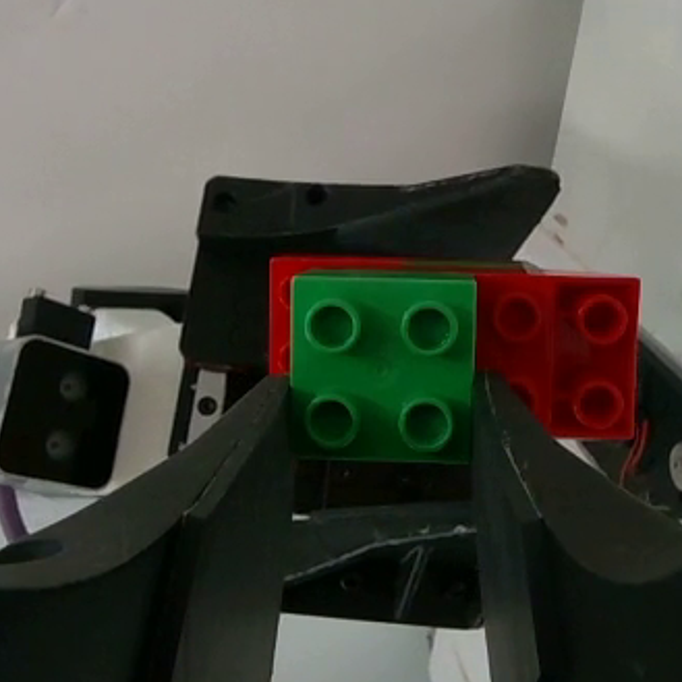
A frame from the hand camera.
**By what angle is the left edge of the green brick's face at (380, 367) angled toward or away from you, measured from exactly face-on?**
away by 2 deg

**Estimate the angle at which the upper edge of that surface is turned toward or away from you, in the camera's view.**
toward by 7 deg

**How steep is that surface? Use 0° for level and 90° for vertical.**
77 deg

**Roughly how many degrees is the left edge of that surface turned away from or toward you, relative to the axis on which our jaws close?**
0 deg

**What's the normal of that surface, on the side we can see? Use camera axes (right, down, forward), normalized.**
x=-0.09, y=0.09, z=-0.99

